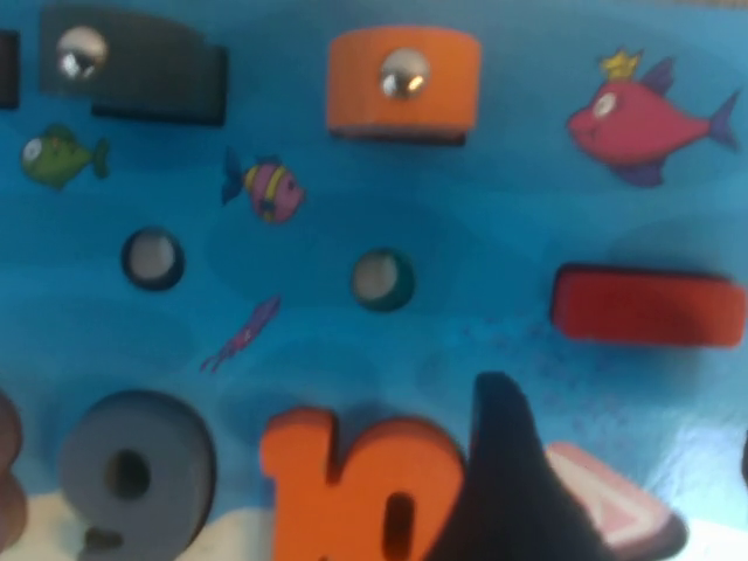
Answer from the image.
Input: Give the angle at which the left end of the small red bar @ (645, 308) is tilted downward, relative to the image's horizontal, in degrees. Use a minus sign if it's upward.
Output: -5
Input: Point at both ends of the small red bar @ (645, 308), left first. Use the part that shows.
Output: (552, 301) and (746, 316)
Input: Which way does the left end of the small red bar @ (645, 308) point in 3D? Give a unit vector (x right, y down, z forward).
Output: (-0.99, -0.08, 0.06)
